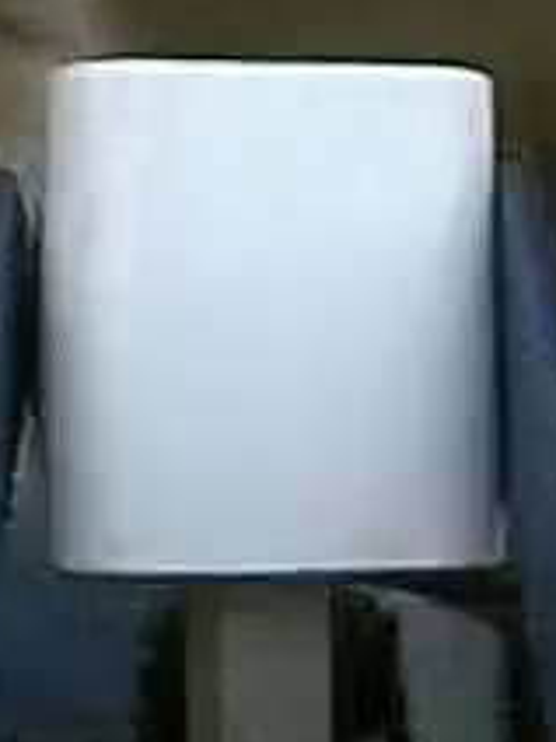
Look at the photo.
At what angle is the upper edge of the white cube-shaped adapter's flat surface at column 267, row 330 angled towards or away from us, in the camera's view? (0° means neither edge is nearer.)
towards by 1°
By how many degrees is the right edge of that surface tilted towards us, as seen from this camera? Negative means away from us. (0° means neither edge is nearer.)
-2
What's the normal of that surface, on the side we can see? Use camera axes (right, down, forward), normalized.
[0.03, 0.04, -1.00]
